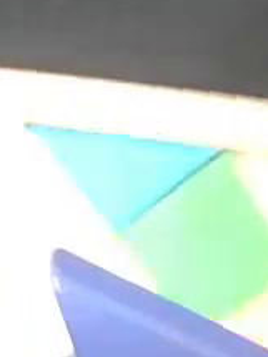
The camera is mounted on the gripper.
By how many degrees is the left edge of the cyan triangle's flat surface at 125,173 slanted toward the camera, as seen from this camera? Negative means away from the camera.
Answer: 3
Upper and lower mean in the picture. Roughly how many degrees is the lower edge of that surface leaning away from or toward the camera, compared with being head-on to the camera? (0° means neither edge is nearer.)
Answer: away from the camera by 8°
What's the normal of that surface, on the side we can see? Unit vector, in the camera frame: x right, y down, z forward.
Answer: (0.05, 0.15, -0.99)
